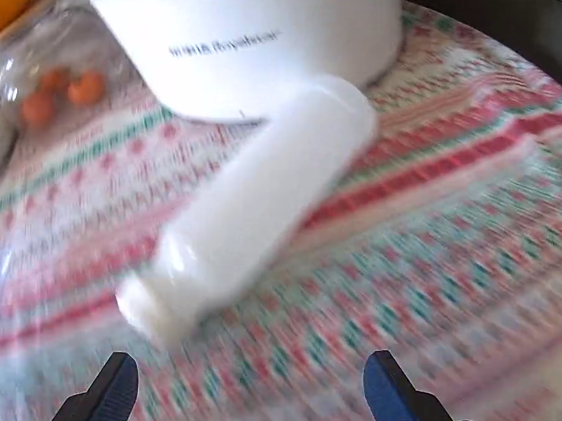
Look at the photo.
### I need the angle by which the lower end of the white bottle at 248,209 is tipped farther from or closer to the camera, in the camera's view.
15° closer

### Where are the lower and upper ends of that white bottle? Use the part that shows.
143,335 and 356,88

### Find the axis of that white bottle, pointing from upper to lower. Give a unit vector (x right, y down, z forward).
x=-0.62, y=0.74, z=-0.27

